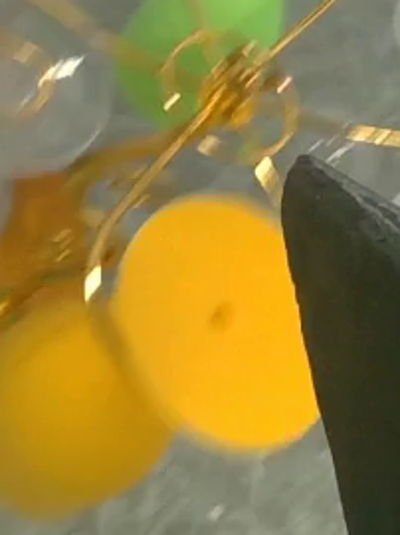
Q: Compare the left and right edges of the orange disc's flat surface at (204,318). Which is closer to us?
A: left
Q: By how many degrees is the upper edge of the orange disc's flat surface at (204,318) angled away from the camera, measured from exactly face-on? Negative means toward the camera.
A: 15
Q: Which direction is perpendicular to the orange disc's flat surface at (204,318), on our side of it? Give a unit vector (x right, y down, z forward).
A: (0.46, -0.27, -0.85)
